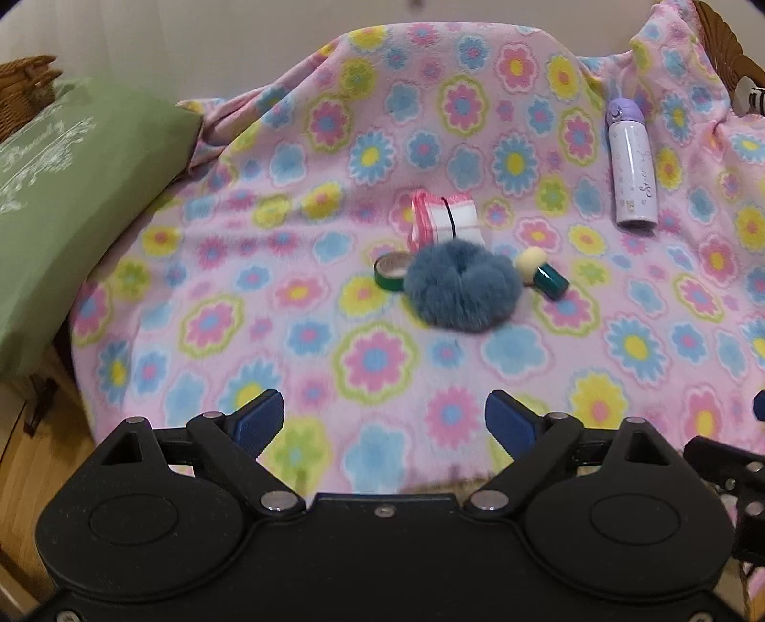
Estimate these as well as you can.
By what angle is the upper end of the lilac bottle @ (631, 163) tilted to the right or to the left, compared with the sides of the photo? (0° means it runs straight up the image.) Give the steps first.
Ends: upper (620, 97); lower (637, 230)
Result: left by 7 deg
